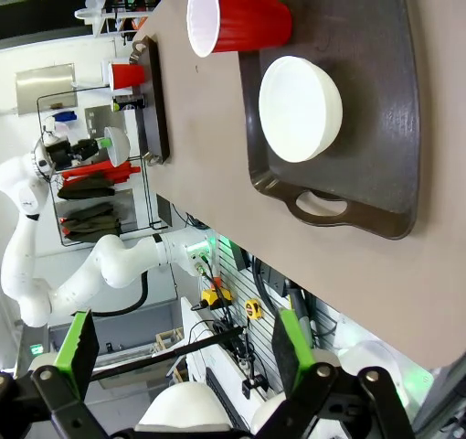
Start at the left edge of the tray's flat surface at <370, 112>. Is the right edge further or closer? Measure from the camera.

Closer.

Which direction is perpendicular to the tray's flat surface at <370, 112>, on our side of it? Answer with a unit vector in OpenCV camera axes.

[-0.88, 0.20, -0.44]

